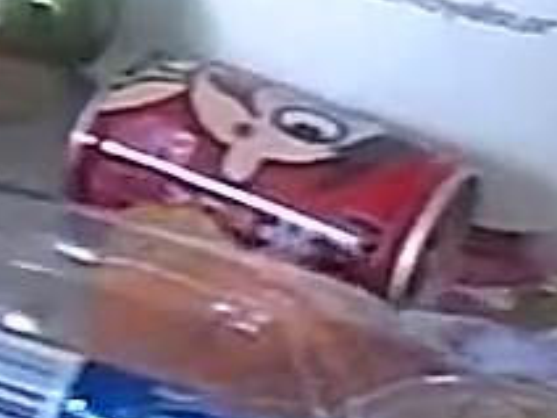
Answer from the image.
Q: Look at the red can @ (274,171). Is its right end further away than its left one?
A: No
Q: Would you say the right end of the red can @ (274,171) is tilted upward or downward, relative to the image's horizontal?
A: Downward
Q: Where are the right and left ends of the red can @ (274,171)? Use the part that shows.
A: (462,247) and (83,103)
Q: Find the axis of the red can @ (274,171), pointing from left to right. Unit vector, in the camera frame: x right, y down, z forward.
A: x=0.88, y=0.36, z=-0.30
